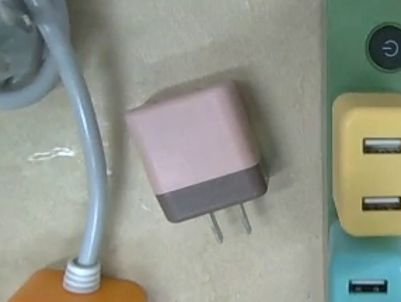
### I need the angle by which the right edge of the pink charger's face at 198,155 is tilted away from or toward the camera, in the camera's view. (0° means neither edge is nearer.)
9° toward

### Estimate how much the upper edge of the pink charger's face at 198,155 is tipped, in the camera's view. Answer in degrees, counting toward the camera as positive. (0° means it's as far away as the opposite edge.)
11

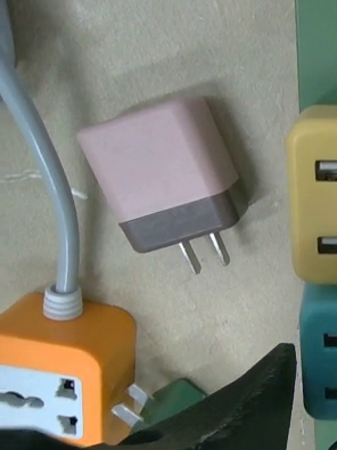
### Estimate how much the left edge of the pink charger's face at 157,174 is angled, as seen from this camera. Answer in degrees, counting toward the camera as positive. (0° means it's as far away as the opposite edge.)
-21

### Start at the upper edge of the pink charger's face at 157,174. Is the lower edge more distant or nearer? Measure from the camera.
More distant

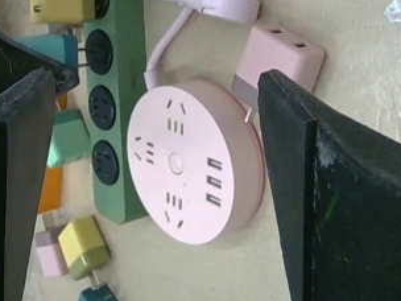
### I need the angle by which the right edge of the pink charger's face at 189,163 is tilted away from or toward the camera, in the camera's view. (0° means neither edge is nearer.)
48° toward

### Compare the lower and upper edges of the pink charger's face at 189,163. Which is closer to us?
Upper

